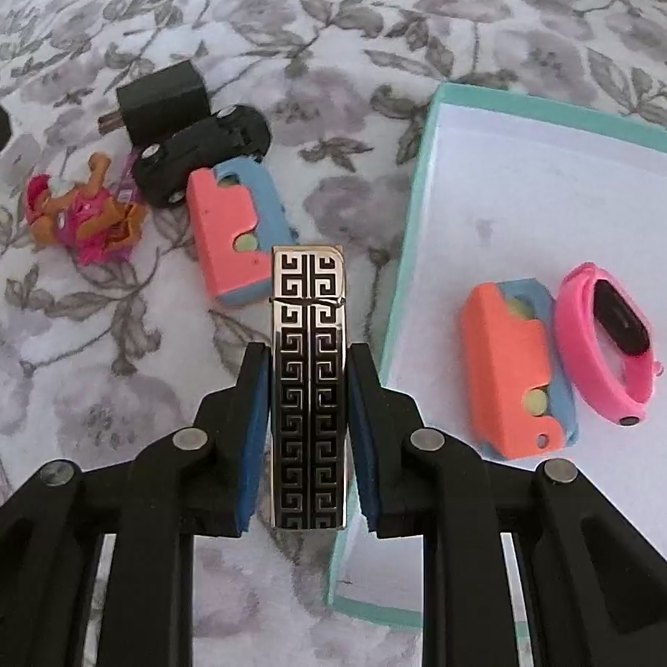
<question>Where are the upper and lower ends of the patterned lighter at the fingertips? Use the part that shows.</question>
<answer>(307, 245) and (310, 529)</answer>
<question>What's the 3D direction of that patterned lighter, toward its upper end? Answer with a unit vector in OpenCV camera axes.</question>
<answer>x=-0.02, y=-1.00, z=0.05</answer>
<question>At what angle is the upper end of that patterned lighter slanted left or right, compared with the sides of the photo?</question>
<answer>Left by 1°.</answer>
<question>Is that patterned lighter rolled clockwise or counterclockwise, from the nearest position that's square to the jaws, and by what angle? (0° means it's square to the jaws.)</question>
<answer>Counterclockwise by 1°.</answer>
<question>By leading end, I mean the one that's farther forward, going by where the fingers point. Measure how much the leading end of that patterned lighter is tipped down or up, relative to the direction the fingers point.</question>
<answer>Up by 60°.</answer>
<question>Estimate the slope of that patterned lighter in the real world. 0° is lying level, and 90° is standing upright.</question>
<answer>12°.</answer>
